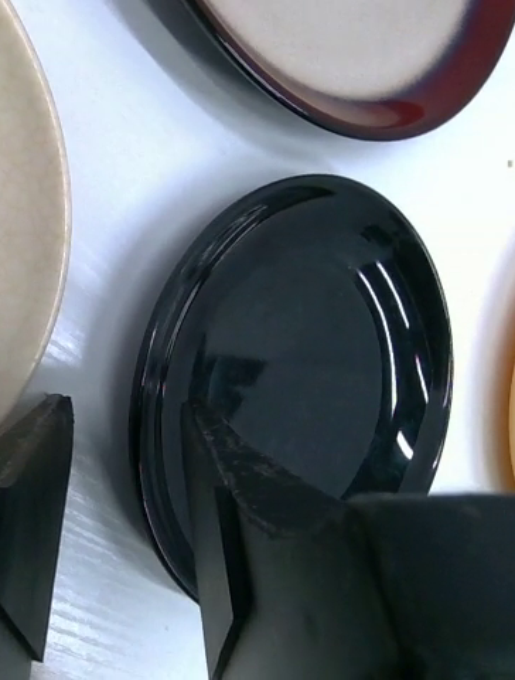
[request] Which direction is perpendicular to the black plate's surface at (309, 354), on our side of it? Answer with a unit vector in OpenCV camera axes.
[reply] (0.64, 0.13, -0.75)
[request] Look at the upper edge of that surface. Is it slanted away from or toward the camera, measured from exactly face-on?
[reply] toward
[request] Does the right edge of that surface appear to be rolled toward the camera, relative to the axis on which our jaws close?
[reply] nope
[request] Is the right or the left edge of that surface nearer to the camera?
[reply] left
